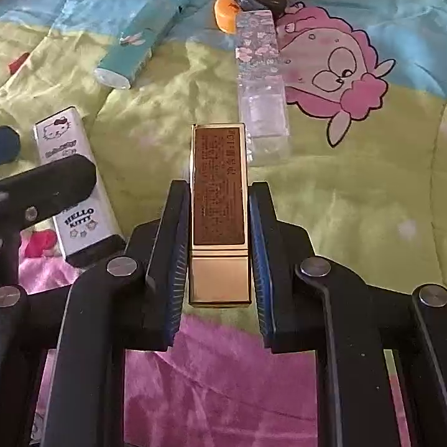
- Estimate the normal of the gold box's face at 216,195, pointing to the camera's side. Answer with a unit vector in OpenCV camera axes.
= [-0.10, -0.30, -0.95]
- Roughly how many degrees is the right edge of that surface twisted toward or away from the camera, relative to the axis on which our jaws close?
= 6 degrees toward the camera.
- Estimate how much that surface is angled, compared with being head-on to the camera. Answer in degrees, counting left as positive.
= 7
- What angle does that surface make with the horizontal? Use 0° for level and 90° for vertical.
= 5 degrees.
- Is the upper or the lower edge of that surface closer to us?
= The lower edge.
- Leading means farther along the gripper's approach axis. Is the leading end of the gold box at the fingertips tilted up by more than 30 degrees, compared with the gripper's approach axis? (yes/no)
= Yes.
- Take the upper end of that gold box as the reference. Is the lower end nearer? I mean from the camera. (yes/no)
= Yes.
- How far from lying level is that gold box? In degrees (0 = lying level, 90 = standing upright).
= 5 degrees.
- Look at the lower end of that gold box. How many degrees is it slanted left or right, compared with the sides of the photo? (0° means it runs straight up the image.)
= 1 degree left.
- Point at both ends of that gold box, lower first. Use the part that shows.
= 217,306 and 220,123
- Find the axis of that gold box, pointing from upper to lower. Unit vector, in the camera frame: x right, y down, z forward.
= [-0.01, 0.96, -0.28]
